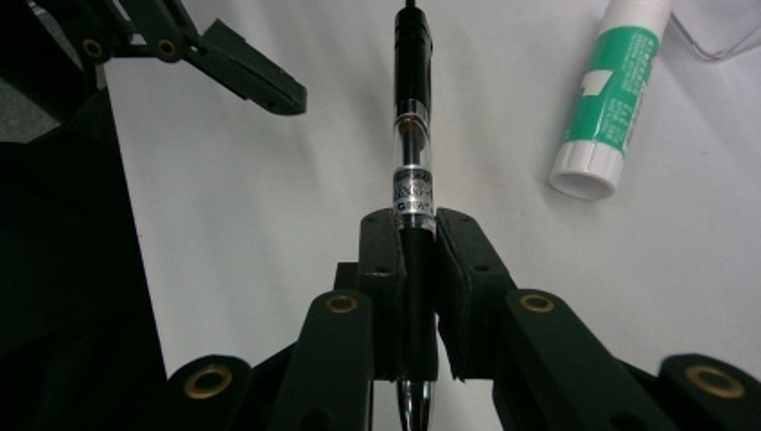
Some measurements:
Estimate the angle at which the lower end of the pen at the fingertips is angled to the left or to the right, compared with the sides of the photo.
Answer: Right by 1°
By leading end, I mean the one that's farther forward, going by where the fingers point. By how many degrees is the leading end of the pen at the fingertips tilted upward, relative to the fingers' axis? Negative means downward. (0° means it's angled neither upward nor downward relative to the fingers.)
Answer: 54
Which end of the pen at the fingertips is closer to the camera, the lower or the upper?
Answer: Lower
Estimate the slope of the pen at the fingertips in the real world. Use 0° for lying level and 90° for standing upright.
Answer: 3°
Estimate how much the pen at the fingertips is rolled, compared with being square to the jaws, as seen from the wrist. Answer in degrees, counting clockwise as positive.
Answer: 0
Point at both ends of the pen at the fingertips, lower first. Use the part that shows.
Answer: (420, 430) and (411, 0)
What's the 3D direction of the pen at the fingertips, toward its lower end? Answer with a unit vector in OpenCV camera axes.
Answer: [-0.01, 0.95, -0.30]
